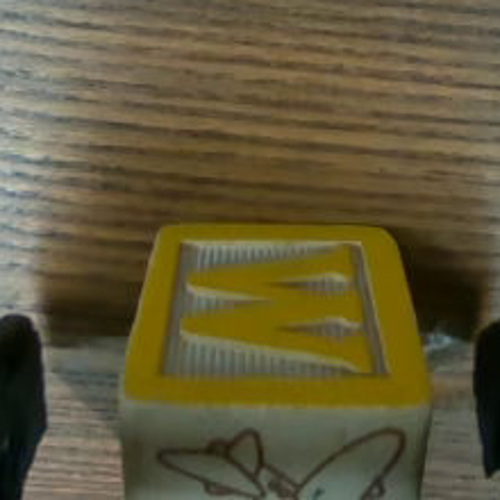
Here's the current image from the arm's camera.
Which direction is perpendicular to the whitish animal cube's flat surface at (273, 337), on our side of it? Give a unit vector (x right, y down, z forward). (0.01, -0.81, -0.59)
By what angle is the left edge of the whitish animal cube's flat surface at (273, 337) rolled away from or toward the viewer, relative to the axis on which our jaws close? 1° toward the viewer
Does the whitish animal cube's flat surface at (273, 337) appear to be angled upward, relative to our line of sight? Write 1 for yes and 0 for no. 1
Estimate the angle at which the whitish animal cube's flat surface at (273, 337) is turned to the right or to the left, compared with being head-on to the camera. 2° to the right
